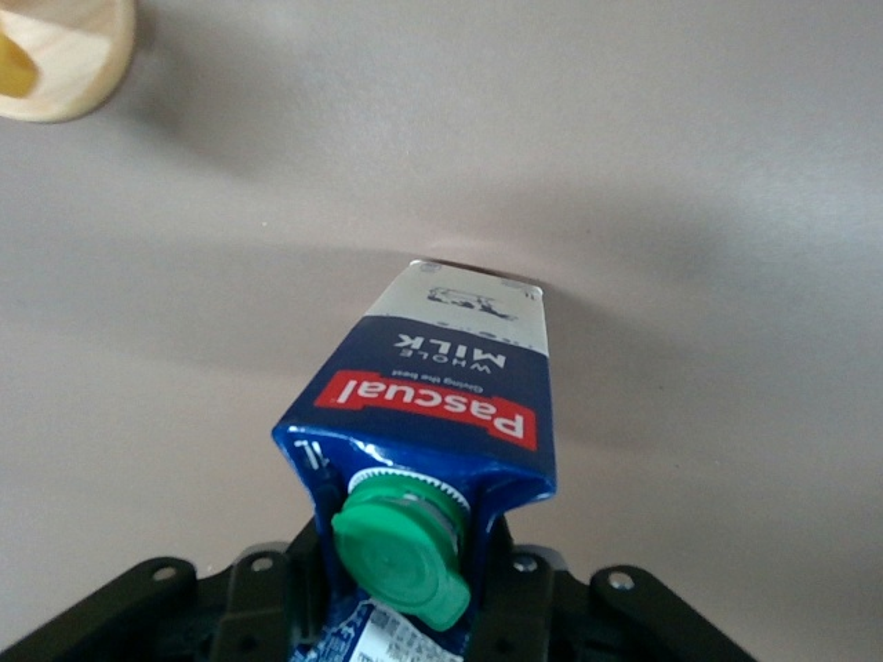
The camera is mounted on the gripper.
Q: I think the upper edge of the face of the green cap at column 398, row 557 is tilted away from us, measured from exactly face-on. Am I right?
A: no
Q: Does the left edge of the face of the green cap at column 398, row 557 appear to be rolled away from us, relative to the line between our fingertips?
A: yes
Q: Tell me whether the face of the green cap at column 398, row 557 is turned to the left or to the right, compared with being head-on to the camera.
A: left
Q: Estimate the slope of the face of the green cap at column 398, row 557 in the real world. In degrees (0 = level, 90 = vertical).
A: 13 degrees
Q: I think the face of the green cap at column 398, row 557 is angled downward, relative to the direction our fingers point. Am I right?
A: yes
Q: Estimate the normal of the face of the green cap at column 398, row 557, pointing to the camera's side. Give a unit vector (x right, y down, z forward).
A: [-0.28, 0.34, -0.90]
